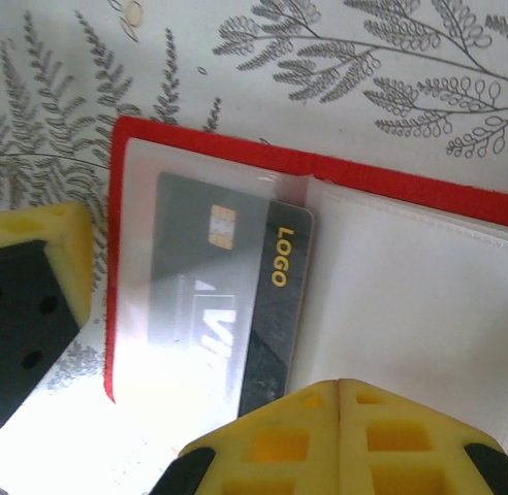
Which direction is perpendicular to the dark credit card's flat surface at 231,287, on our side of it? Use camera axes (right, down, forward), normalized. x=-0.63, y=0.13, z=-0.76
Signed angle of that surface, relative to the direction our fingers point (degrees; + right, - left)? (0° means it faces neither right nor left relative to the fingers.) -29
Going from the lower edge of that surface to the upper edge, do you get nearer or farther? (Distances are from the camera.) nearer
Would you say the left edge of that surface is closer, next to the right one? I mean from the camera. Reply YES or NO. NO
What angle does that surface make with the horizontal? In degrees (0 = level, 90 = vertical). 3 deg
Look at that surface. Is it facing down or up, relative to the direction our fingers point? up
